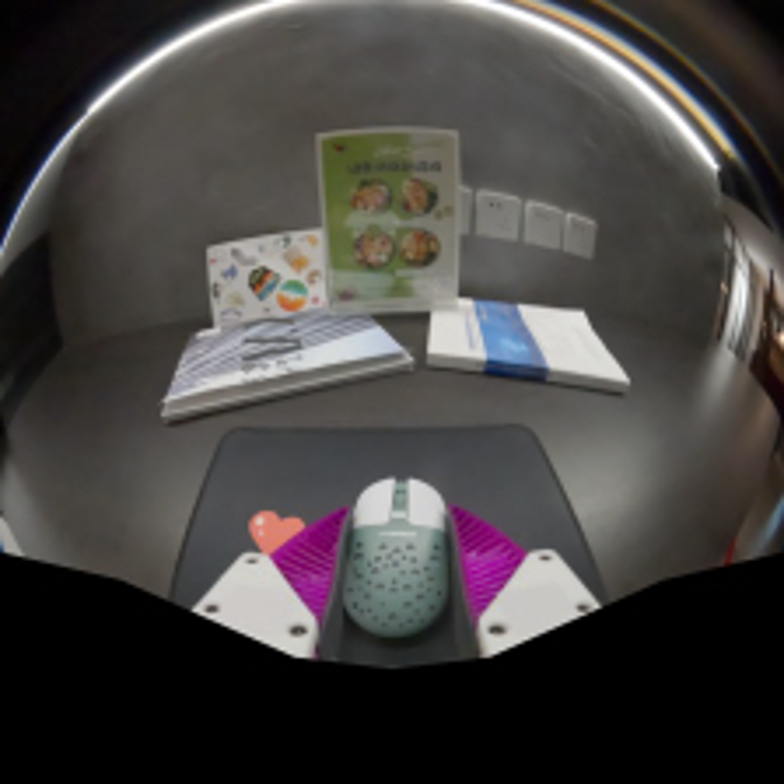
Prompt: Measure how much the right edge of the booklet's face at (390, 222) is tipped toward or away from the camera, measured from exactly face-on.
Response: Away by 4 deg.

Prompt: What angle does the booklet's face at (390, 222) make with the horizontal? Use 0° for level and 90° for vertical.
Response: 90 deg.

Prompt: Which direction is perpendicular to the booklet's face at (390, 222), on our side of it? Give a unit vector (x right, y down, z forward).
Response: (0.08, 0.57, -0.82)

